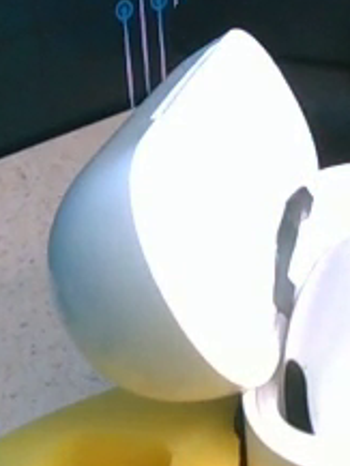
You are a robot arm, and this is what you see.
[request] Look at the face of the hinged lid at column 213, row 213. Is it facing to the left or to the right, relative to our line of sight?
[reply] Right
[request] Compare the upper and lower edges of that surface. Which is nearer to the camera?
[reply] Lower
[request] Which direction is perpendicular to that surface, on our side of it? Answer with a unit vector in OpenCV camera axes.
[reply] [0.82, -0.37, -0.44]
